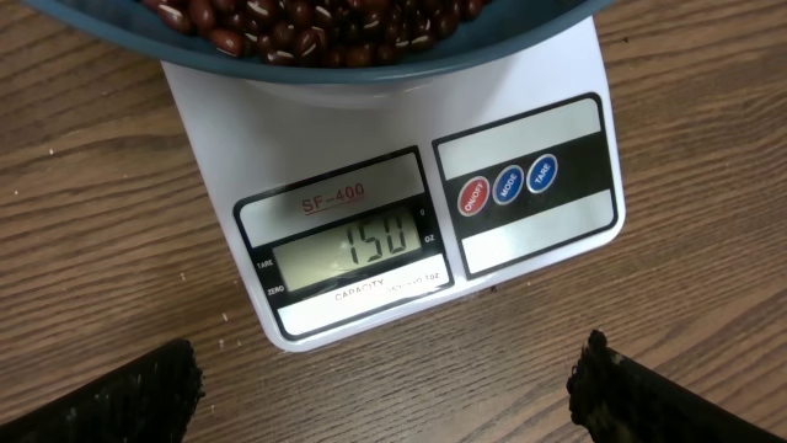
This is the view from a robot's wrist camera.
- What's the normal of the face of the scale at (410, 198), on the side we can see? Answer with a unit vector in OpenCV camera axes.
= (0.17, 0.19, -0.97)
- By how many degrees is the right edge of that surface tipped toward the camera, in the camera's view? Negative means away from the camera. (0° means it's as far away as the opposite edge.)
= -12
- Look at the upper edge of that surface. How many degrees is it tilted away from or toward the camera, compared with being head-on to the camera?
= Toward the camera by 8°.
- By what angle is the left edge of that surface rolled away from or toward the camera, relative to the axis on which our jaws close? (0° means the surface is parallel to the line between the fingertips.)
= Toward the camera by 10°.
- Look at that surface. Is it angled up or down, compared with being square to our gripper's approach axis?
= Up.
